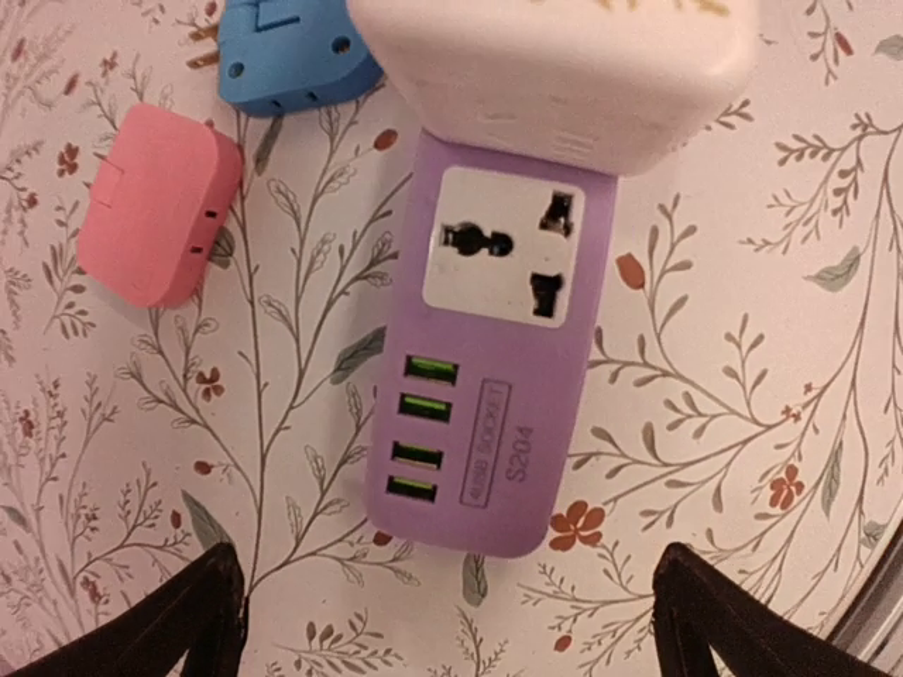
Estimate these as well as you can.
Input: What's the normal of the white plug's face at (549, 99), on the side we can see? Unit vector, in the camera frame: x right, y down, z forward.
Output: (-0.20, 0.97, 0.14)
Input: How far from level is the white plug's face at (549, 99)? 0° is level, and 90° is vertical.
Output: 89 degrees.
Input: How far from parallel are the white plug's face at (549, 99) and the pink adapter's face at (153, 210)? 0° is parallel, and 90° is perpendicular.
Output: 89 degrees.
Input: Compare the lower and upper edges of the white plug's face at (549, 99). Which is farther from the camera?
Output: The lower edge.
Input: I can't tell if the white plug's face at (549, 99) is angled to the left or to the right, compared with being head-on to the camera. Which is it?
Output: To the left.
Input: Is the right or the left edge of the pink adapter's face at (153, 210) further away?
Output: The left edge.
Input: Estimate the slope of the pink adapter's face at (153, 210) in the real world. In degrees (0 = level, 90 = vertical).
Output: 0 degrees.
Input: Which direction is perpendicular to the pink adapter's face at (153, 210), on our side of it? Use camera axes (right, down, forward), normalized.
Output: (-0.11, 0.10, -0.99)
